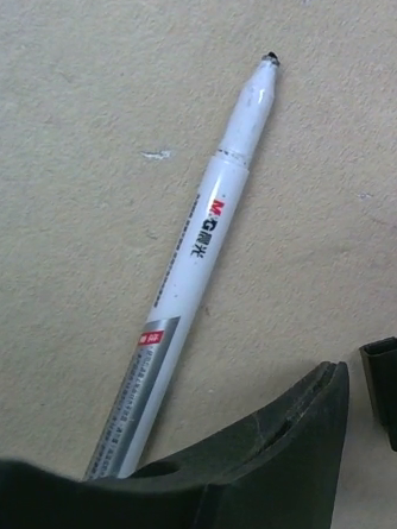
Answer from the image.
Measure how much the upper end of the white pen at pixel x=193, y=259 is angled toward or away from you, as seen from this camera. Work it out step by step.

Ends: upper x=273, y=53; lower x=108, y=483
Axis, lower to upper (right, down, forward): x=0.34, y=-0.94, z=-0.10
Result: Toward by 6 deg.

